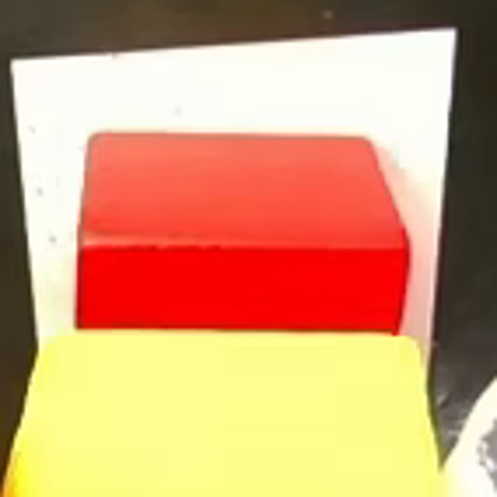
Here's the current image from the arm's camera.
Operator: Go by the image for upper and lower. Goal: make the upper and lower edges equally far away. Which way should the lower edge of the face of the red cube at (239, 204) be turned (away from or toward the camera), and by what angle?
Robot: turn it 70° away from the camera
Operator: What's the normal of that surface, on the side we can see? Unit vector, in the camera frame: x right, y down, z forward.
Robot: (0.06, -0.93, -0.37)
